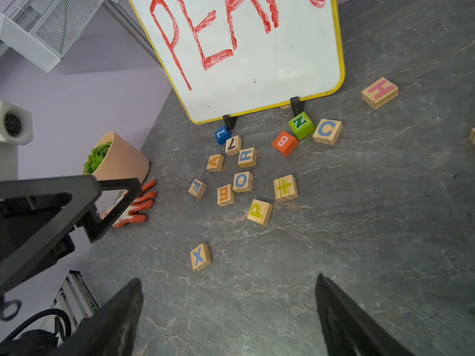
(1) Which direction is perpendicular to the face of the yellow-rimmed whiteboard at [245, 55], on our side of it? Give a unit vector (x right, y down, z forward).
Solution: x=-0.54, y=0.62, z=-0.57
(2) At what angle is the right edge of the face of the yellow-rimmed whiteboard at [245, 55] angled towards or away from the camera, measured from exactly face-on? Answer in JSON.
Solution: {"direction": "towards", "degrees": 32}
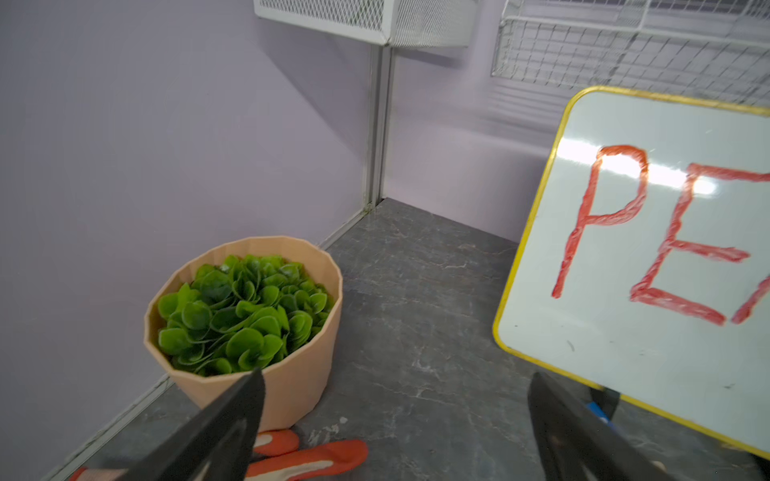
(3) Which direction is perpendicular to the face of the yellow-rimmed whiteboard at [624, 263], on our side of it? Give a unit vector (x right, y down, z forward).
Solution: x=-0.31, y=0.10, z=-0.94
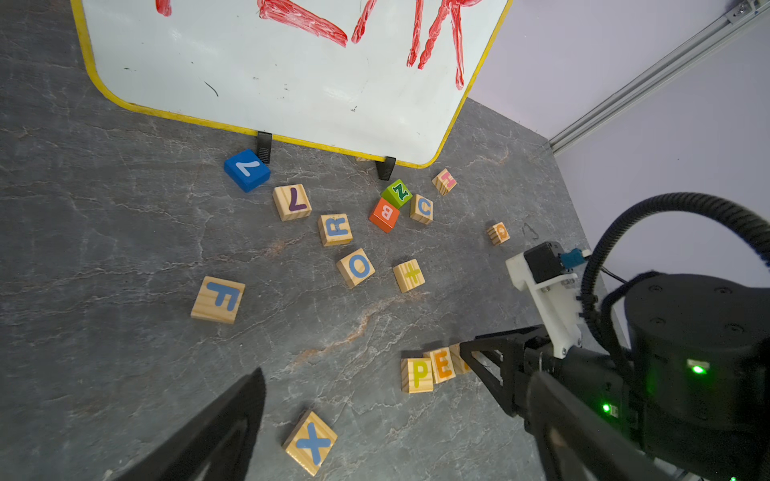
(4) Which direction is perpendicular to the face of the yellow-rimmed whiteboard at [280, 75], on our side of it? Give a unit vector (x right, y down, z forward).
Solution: x=0.36, y=0.67, z=-0.65
